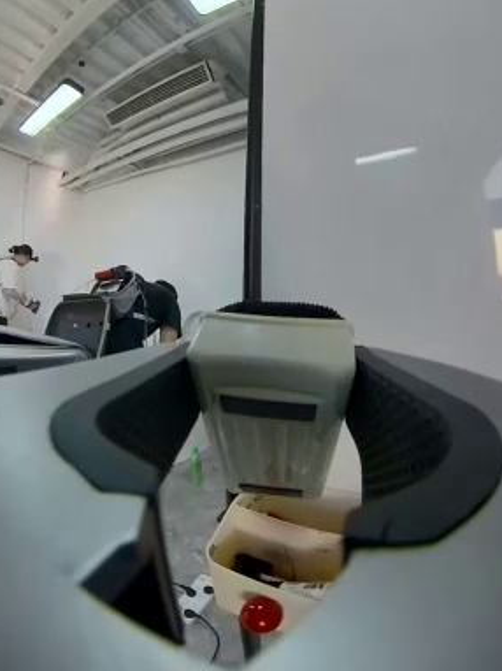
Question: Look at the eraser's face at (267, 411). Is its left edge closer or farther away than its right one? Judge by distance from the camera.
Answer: Farther away.

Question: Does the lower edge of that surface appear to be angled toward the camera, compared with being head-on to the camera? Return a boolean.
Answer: False

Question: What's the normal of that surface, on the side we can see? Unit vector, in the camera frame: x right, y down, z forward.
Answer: x=-0.20, y=0.65, z=-0.73

